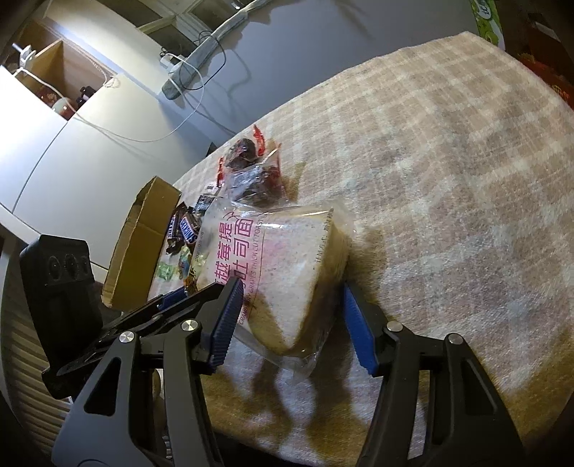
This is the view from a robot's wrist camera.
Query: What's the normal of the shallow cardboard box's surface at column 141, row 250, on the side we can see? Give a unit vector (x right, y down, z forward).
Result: (0.85, -0.12, -0.51)
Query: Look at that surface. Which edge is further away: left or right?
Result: right
